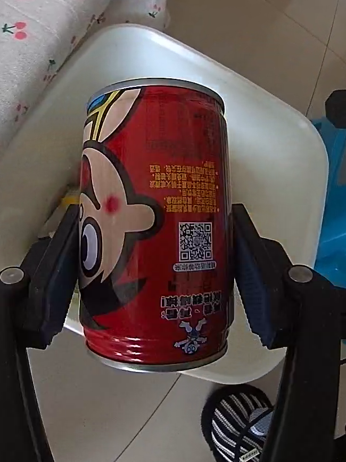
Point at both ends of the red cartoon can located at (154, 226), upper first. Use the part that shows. (156, 79) and (152, 370)
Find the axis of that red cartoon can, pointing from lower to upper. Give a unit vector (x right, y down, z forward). (0.00, -1.00, 0.00)
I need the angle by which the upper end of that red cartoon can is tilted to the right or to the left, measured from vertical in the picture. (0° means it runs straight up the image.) To the right by 1°
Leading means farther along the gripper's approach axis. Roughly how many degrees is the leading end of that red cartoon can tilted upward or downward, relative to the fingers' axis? Upward by 57°
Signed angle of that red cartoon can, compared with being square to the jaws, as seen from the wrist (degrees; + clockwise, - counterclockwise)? 1
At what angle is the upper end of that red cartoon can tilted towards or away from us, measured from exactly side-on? Away from us by 1°
